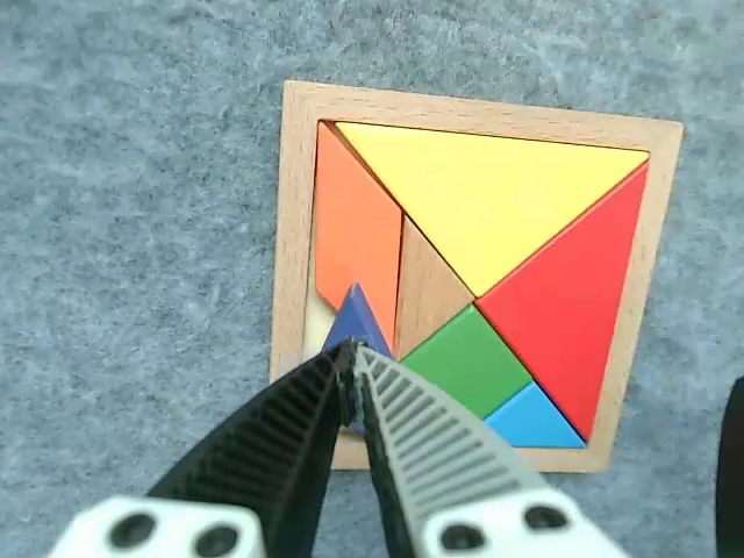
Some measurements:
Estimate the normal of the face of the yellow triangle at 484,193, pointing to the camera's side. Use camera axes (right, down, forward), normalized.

x=0.11, y=0.24, z=-0.97

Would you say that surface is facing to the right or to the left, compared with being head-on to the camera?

right

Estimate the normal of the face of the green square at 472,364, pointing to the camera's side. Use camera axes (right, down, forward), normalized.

x=0.11, y=0.24, z=-0.96

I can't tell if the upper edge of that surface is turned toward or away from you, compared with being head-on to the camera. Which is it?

toward

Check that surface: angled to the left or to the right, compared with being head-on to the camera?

right

